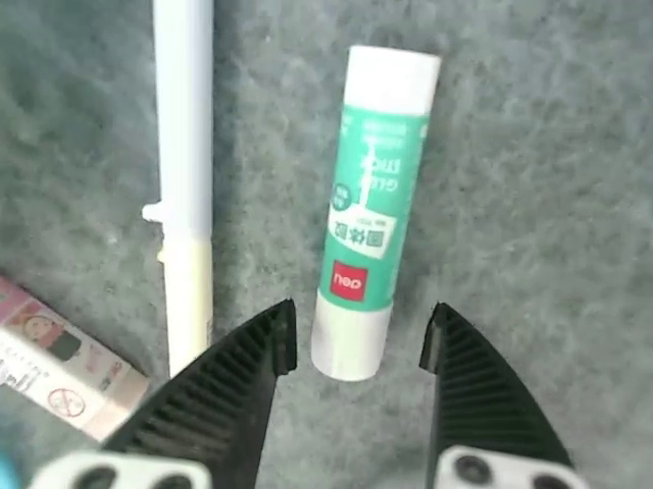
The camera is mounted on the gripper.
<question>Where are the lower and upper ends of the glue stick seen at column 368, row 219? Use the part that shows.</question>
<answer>column 341, row 380 and column 396, row 49</answer>
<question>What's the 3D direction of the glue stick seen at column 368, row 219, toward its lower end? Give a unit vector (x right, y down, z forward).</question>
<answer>(-0.13, 0.93, 0.34)</answer>
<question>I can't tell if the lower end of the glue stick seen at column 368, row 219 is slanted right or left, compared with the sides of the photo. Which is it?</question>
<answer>left</answer>
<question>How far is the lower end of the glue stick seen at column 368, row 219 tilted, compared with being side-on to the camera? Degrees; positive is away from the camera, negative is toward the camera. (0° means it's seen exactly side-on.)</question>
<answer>18</answer>
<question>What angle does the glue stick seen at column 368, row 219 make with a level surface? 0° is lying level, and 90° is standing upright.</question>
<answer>1 deg</answer>
